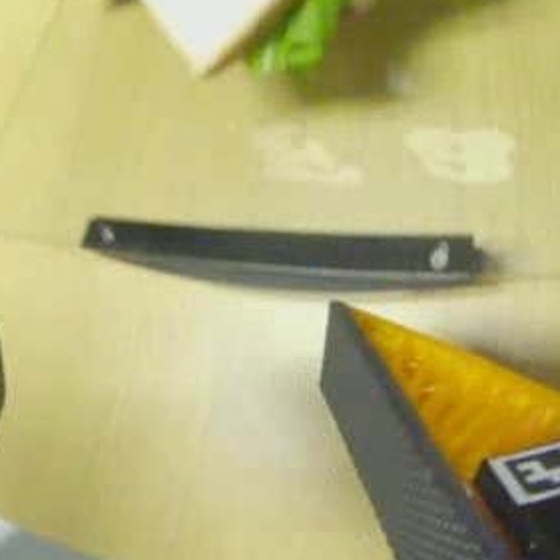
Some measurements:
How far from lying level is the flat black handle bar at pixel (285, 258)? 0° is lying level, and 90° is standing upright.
0°

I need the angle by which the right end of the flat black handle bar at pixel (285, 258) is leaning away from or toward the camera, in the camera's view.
Toward by 24°

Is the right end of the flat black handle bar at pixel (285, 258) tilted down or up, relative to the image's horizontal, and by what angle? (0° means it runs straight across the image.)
Down by 4°

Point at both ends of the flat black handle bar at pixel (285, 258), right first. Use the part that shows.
(489, 266) and (82, 238)

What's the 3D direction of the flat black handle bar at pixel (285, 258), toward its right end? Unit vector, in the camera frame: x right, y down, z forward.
x=0.92, y=0.11, z=-0.38

